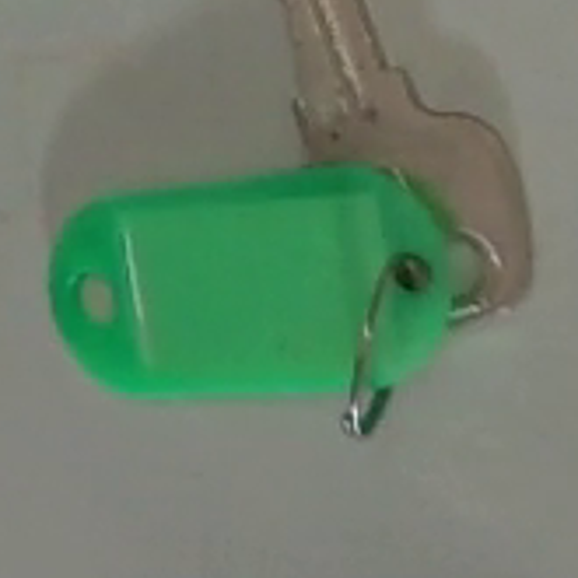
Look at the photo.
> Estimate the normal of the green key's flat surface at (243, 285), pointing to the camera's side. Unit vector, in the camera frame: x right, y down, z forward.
(-0.51, 0.22, -0.83)
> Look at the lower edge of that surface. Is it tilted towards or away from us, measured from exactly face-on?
away
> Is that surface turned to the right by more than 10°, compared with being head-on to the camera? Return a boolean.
false
